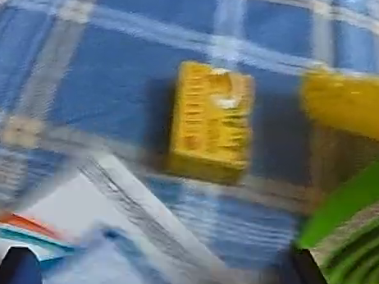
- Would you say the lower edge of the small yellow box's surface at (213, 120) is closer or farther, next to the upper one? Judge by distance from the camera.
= Closer
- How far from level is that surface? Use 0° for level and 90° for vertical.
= 6°
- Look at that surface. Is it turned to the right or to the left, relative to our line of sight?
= Right
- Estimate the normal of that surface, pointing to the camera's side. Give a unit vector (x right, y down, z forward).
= x=0.16, y=-0.46, z=-0.87
